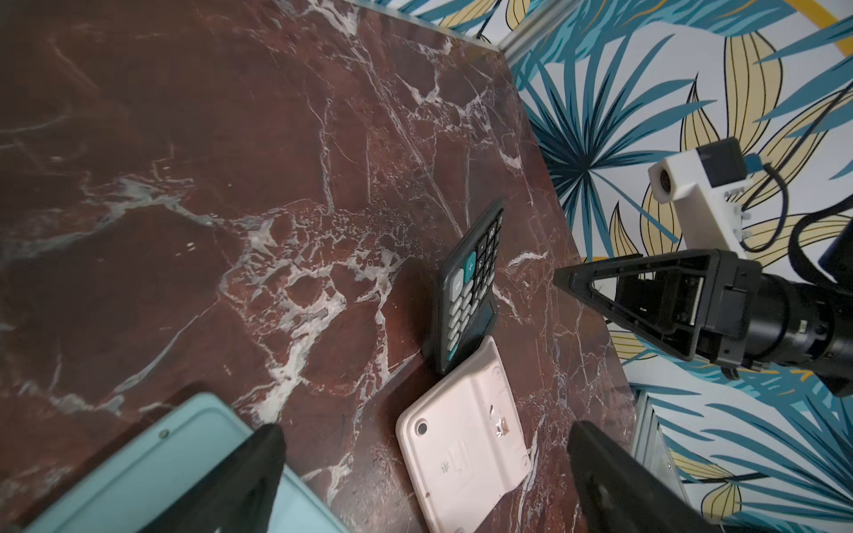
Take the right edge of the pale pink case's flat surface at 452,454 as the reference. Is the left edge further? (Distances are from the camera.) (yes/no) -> No.
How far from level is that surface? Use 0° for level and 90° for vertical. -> 12°.
